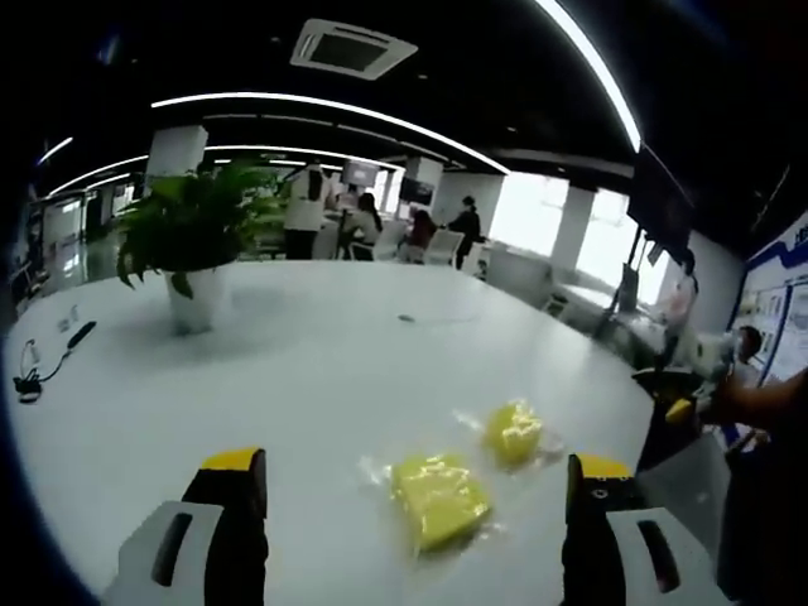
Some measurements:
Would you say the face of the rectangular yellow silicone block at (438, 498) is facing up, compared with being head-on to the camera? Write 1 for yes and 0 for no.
1
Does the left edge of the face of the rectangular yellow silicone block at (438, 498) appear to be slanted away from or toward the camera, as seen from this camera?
toward the camera
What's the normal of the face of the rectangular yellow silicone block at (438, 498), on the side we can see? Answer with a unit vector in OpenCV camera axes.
[0.23, -0.90, -0.38]
